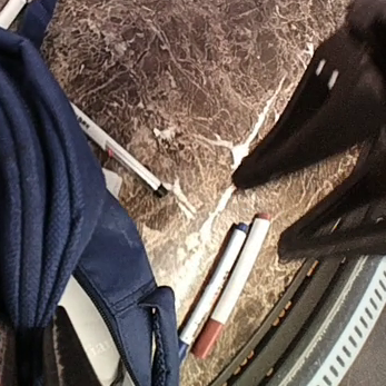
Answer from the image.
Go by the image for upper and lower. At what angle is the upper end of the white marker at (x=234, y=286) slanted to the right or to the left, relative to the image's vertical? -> 26° right
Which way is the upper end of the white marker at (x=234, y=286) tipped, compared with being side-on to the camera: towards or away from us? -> away
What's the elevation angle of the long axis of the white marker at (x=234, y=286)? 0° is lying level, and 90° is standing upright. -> 1°
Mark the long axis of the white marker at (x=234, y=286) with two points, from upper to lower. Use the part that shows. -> (x=265, y=214) and (x=197, y=356)
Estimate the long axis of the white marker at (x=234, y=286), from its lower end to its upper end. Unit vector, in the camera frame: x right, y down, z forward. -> x=0.40, y=-0.86, z=0.32
